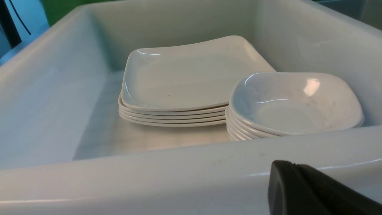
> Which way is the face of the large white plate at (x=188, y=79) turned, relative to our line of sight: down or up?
up
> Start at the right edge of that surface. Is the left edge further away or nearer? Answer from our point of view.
further away
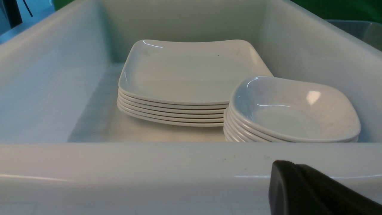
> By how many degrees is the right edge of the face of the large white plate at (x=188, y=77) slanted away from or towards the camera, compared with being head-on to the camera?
2° away from the camera
